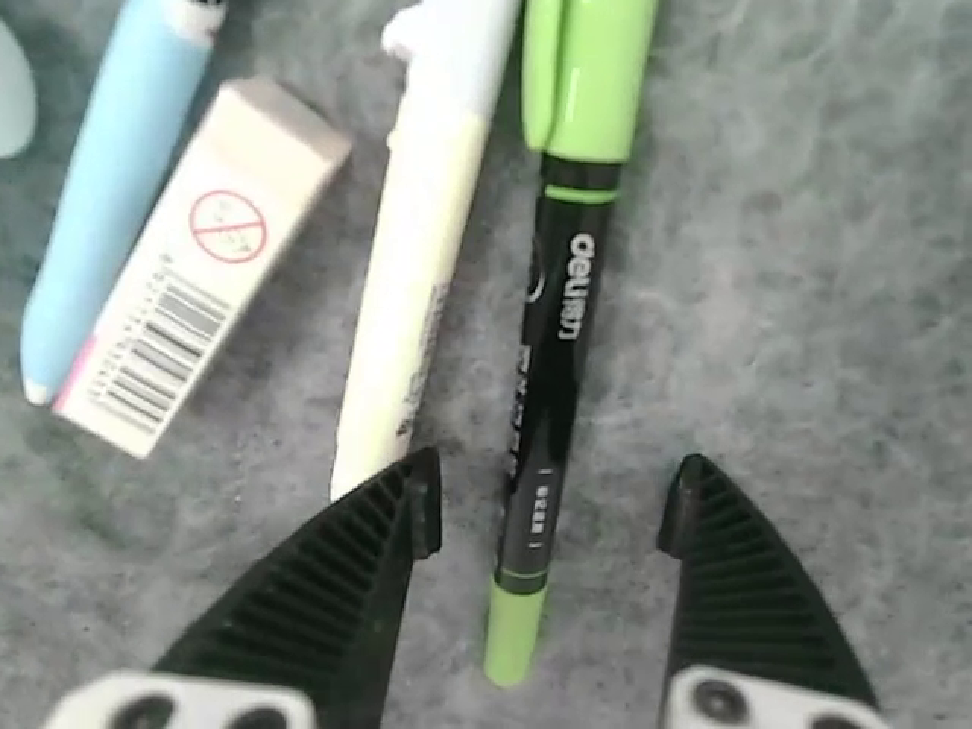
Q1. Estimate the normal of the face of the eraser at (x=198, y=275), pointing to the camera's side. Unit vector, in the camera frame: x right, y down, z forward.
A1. x=-0.05, y=0.44, z=-0.90

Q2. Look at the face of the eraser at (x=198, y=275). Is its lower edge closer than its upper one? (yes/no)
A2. no

